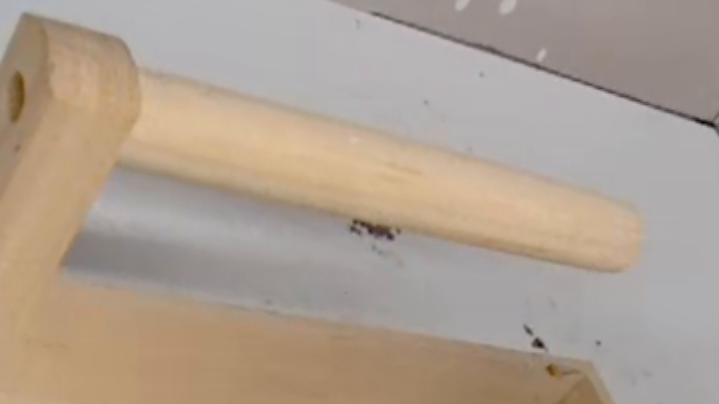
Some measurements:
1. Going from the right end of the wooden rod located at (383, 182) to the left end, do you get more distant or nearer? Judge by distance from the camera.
Nearer.
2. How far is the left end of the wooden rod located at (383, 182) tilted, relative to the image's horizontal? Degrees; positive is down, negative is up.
-15
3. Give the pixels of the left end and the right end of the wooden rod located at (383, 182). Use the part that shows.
(127, 114) and (640, 250)
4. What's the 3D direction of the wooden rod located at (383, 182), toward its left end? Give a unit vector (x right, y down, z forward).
[-0.73, -0.17, -0.66]
